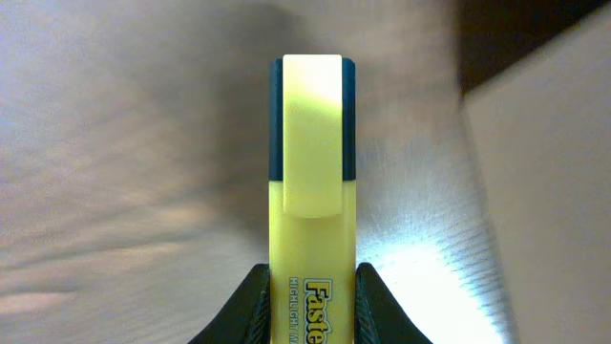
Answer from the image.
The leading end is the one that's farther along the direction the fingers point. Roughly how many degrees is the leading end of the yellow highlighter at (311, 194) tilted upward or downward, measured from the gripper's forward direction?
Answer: Up by 66°
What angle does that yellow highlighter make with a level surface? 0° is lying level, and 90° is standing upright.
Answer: 1°
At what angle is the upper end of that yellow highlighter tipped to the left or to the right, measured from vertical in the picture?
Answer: Left by 2°
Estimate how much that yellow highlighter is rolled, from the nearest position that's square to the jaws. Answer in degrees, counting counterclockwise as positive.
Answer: 3
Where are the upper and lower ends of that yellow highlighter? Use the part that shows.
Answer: (307, 54) and (316, 343)
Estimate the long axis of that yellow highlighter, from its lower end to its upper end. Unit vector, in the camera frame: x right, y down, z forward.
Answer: x=-0.03, y=-1.00, z=-0.03
